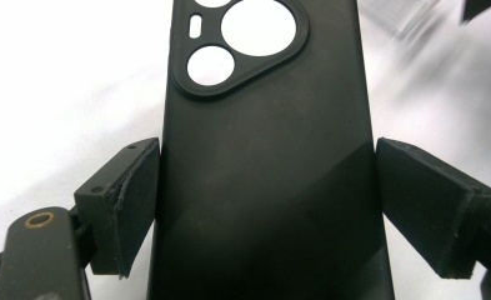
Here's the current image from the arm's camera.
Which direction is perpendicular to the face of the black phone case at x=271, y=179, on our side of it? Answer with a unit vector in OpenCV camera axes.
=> x=-0.04, y=-0.26, z=-0.96
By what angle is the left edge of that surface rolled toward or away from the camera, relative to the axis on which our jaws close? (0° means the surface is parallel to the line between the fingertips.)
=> away by 4°
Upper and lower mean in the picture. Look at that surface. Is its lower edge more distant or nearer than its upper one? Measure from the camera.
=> nearer
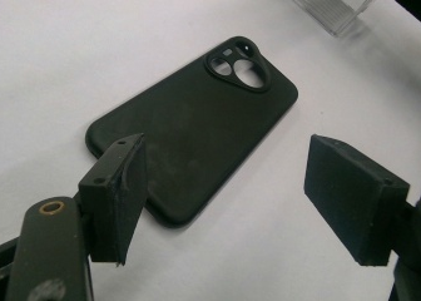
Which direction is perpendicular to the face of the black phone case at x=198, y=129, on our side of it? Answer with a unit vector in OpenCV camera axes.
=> x=0.37, y=-0.45, z=-0.81
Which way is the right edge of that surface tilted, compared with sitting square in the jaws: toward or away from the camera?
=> away
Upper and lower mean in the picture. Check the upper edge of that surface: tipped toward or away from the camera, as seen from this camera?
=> away
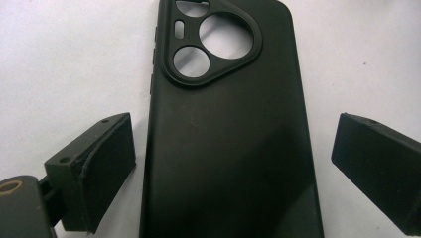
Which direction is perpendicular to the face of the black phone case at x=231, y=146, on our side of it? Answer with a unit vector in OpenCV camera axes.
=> x=0.16, y=-0.29, z=-0.94
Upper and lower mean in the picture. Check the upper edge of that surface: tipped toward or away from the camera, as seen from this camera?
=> away
